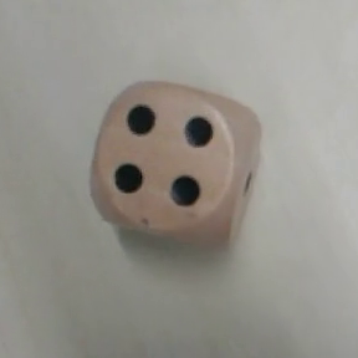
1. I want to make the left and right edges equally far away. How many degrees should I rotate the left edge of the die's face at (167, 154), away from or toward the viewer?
turn it 12 deg toward the viewer
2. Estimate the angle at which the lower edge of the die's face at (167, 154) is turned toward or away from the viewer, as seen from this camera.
12 deg toward
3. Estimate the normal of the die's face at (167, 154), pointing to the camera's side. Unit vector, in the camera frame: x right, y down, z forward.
[-0.18, -0.16, -0.97]
